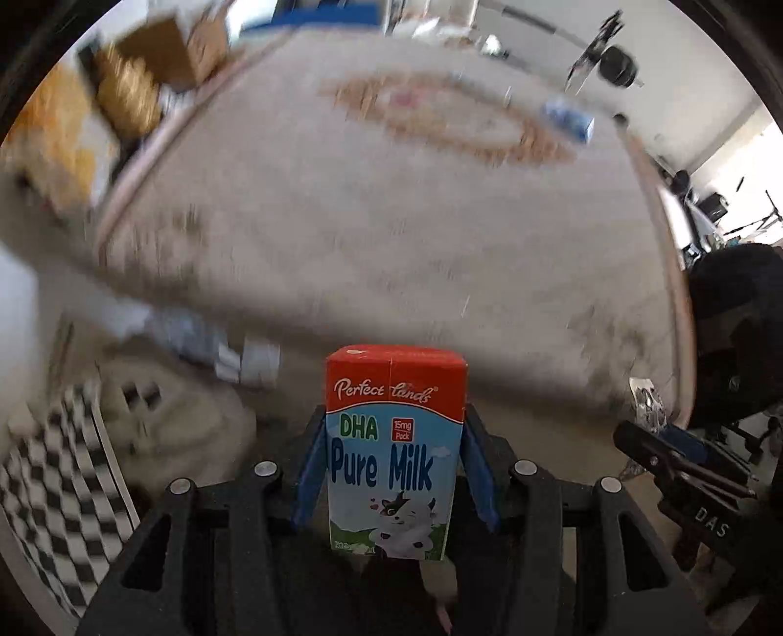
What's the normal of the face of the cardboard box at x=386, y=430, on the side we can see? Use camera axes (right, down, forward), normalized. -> (-0.09, -0.08, -0.99)
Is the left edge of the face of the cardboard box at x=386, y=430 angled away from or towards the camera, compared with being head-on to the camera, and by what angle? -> 6° away
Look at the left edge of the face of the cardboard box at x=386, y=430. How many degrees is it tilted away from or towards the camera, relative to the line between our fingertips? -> 5° away
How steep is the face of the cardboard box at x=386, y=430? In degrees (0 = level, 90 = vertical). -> 16°
